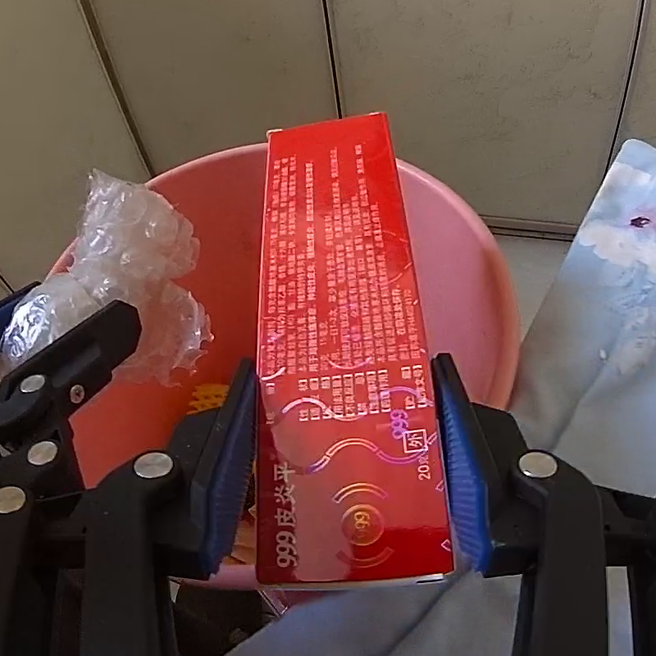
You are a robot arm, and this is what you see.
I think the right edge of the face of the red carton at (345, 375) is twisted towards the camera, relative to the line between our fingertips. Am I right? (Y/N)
Y
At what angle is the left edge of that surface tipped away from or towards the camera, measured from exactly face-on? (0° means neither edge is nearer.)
11 deg away
